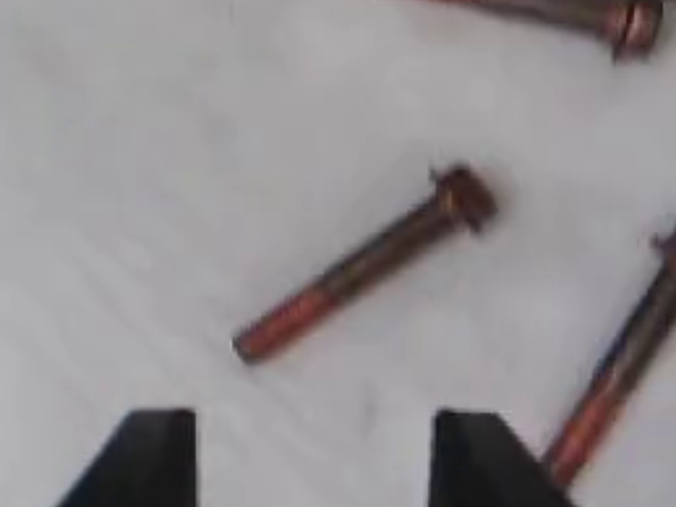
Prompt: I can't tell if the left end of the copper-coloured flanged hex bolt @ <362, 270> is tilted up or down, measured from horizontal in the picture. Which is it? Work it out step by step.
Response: Ends: left <239, 356>; right <485, 185>
Result: Down

